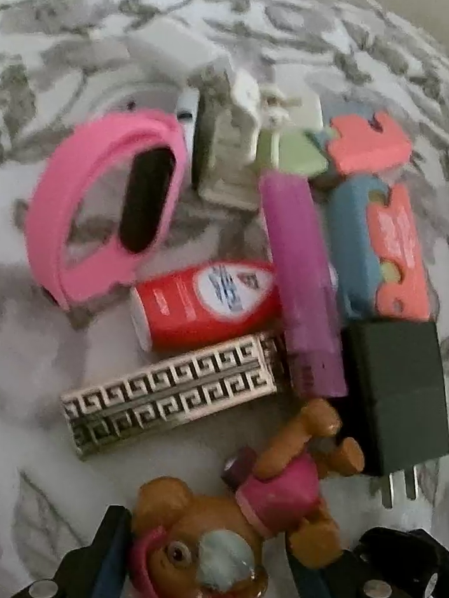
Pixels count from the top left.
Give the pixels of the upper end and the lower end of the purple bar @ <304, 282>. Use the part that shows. <278, 169> and <323, 398>
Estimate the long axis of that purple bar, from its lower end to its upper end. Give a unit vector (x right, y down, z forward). x=-0.13, y=-0.94, z=0.32
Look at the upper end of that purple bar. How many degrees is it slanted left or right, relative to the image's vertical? left by 11 degrees
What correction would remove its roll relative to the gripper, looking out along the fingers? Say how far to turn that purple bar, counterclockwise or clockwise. turn it clockwise by 7 degrees
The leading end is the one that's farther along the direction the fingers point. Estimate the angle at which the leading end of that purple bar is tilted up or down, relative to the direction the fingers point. up by 73 degrees
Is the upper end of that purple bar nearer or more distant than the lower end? more distant
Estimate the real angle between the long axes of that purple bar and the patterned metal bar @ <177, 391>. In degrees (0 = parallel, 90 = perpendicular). 77 degrees
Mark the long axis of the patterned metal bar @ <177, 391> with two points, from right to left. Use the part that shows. <286, 356> and <68, 428>
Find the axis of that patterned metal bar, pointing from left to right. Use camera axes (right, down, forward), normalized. x=0.91, y=-0.24, z=0.33
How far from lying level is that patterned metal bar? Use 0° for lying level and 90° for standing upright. 0 degrees
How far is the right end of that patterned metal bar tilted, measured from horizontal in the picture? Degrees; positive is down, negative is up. -18
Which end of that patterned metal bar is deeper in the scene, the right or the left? right
